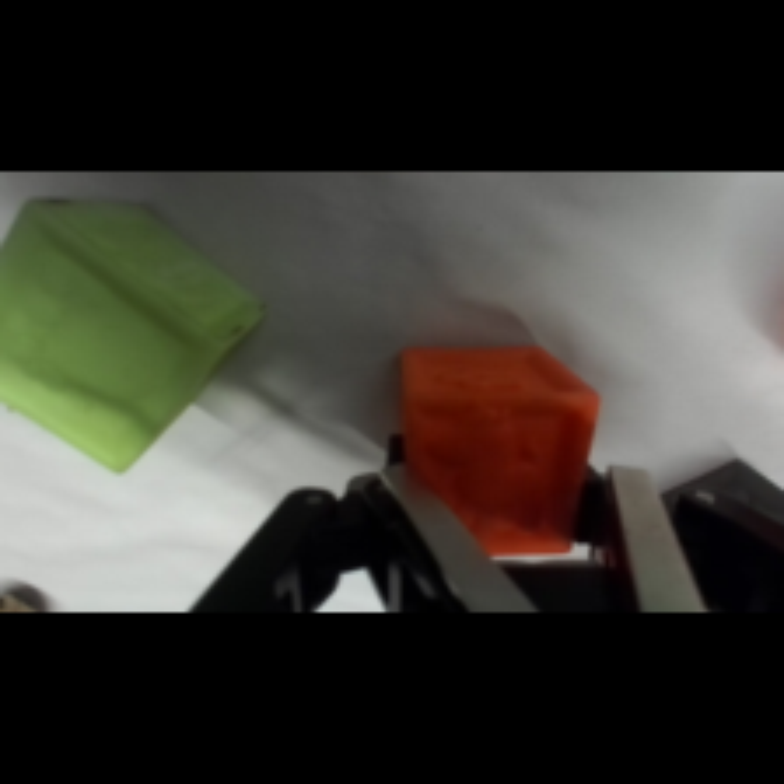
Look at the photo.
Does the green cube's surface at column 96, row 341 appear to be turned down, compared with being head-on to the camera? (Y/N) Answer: Y
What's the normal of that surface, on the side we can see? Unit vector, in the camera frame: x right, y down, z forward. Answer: [0.05, 0.36, -0.93]
